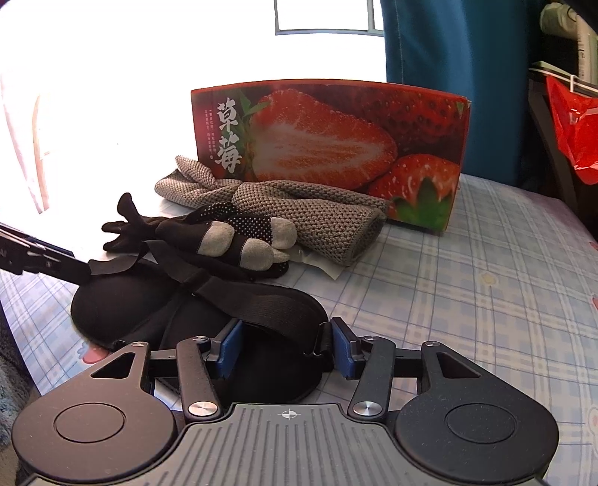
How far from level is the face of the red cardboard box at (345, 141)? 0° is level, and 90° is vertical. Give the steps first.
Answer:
Normal (right, down, forward): [-0.45, 0.48, -0.76]
Up: [-0.02, -0.83, -0.56]
Result: 88°
